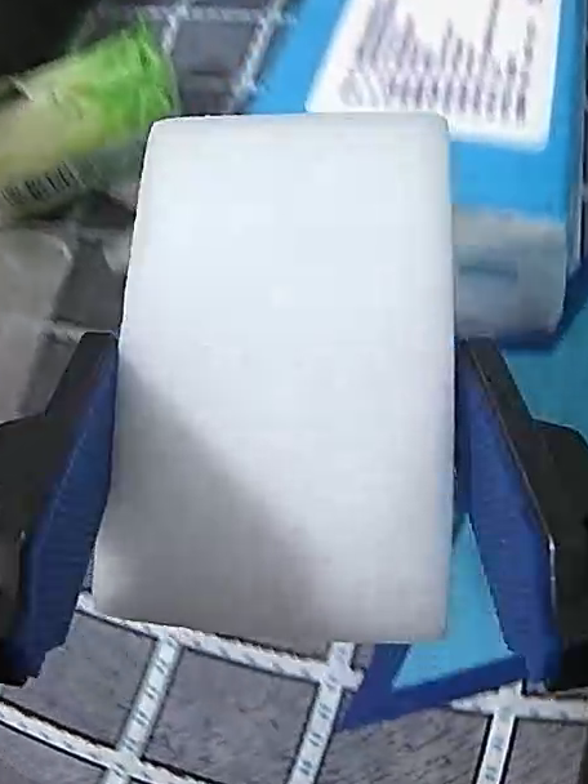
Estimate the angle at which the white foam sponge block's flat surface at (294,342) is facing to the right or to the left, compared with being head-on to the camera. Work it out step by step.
Normal (right, down, forward): [-0.15, -0.18, -0.97]
Result: 9 deg to the left
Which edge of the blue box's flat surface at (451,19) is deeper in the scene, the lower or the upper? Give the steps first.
Normal (right, down, forward): [-0.17, -0.39, -0.91]
Result: The upper edge
